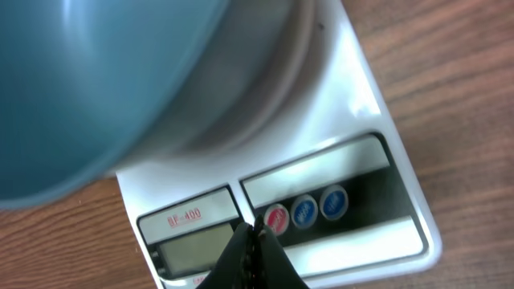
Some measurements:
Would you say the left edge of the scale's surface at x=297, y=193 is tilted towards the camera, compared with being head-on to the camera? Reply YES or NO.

NO

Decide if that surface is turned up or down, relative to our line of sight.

Down.

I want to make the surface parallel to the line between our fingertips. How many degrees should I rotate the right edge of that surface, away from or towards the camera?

Turn it away from the camera by 19 degrees.

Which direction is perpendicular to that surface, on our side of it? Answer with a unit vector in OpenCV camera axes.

x=-0.33, y=0.09, z=-0.94

